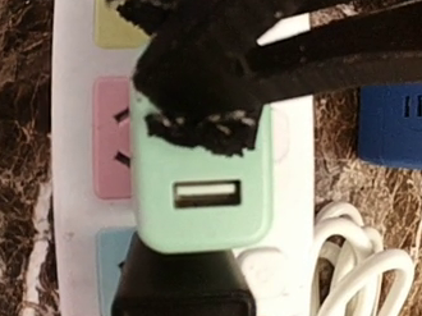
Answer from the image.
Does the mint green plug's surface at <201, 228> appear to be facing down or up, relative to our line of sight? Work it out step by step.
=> Normal (right, down, forward): (0.13, 0.15, -0.98)
Result: down
